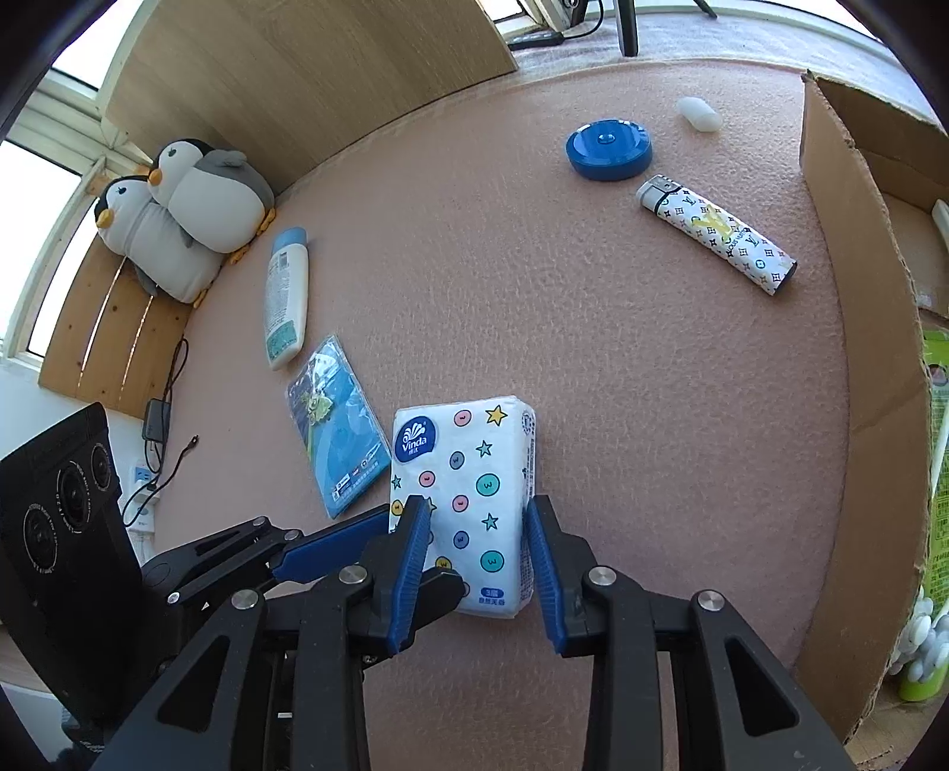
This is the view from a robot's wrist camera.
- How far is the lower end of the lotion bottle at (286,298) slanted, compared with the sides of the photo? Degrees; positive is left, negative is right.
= 3
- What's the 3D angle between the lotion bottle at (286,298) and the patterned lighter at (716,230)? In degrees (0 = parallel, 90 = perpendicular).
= 21 degrees.
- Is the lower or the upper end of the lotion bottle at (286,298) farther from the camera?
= The upper end.
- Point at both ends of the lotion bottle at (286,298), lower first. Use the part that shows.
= (285,369) and (292,227)
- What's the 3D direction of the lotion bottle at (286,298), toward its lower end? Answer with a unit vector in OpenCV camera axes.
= x=0.24, y=0.89, z=-0.38
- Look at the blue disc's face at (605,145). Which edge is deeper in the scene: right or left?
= The left edge.
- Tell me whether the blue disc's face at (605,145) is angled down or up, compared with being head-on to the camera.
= Up.
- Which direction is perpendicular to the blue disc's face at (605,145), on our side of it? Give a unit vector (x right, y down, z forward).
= x=-0.48, y=-0.24, z=-0.84
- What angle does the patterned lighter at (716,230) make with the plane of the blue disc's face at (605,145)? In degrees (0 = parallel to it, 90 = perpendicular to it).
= 2 degrees.
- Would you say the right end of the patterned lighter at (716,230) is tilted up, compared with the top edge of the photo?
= No.
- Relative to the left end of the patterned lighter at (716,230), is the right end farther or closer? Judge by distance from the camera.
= Closer.
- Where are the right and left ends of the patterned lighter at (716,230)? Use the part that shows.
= (786,286) and (641,183)
